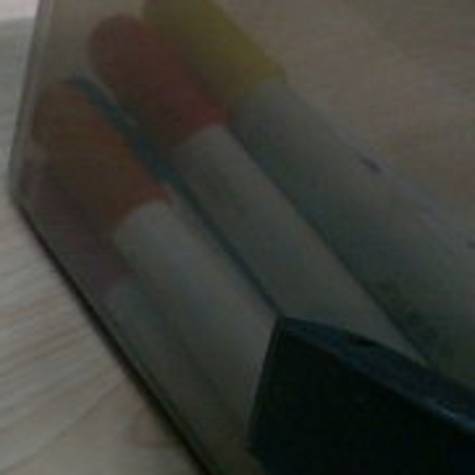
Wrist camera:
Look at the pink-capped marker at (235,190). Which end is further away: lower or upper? The upper end
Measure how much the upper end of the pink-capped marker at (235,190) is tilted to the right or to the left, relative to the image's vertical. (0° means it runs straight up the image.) To the left by 39°
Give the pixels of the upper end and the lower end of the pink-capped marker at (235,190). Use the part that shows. (101,24) and (382,375)
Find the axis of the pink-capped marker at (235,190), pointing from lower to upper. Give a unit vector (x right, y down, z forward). [-0.56, -0.80, 0.23]
